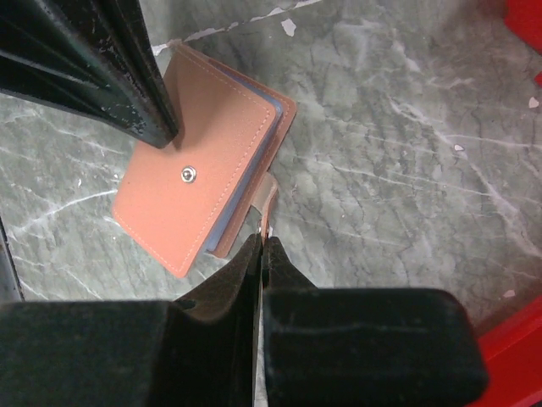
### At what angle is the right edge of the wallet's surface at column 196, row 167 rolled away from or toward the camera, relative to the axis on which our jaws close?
Toward by 21°.

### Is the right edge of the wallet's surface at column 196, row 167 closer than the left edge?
Yep.

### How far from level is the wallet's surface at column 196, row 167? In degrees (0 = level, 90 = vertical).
7°.

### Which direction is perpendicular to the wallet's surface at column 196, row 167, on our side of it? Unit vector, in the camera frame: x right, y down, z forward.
[-0.37, 0.10, -0.92]

